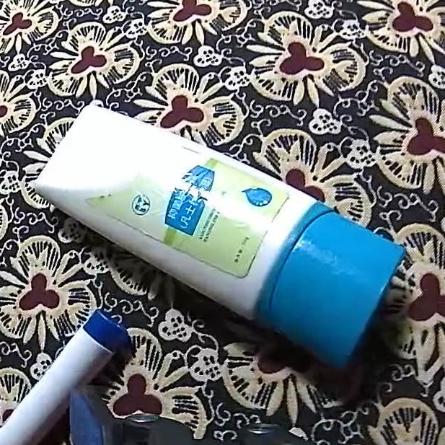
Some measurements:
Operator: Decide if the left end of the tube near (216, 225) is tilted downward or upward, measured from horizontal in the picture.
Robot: Upward.
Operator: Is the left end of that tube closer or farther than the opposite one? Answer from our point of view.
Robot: Farther.
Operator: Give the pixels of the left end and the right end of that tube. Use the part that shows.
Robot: (53, 141) and (373, 316)
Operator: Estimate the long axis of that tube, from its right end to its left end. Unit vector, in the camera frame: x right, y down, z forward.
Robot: (-0.82, -0.43, 0.38)
